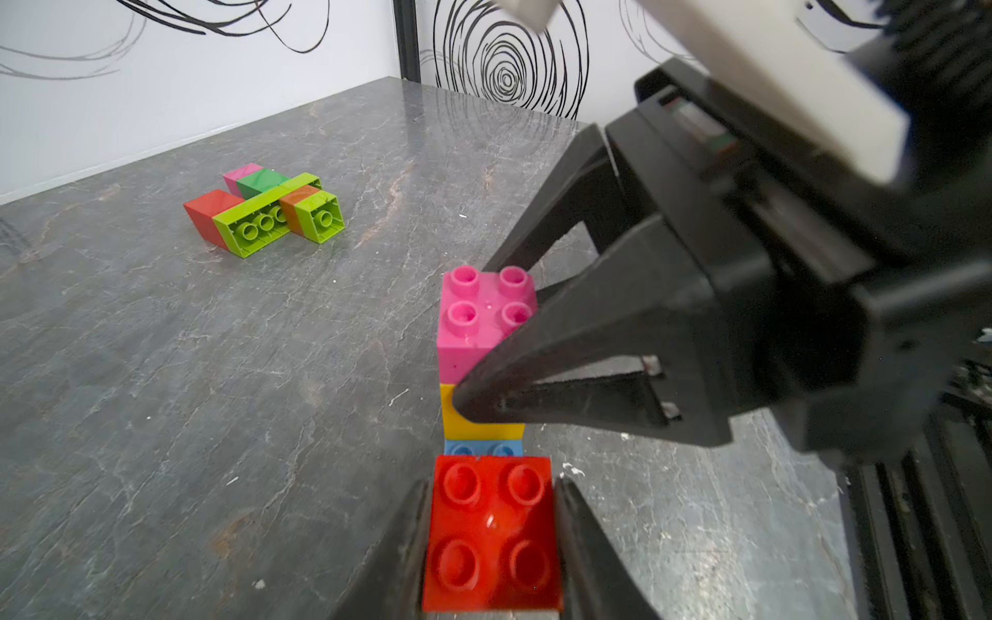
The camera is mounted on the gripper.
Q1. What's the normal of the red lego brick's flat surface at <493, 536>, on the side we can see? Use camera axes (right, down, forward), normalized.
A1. x=0.04, y=-0.61, z=-0.79

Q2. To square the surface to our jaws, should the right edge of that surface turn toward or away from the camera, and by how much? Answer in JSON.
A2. {"turn": "toward", "degrees": 2}

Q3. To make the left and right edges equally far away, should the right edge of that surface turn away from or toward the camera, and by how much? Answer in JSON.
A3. {"turn": "toward", "degrees": 2}

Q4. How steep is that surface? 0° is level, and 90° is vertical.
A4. 7°

